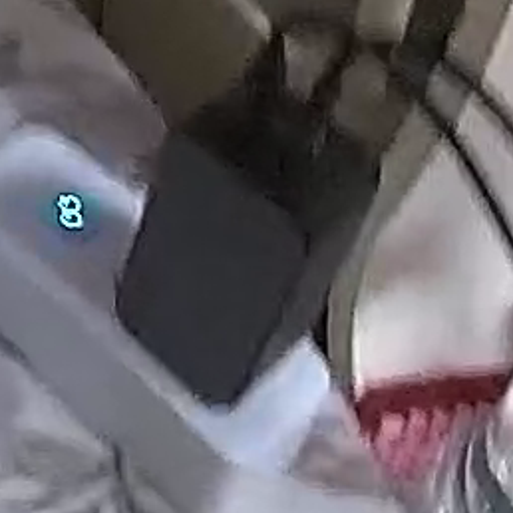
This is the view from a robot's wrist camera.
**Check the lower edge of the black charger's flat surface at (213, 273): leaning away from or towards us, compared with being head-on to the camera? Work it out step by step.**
Normal (right, down, forward): x=-0.51, y=0.47, z=-0.72
Result: away

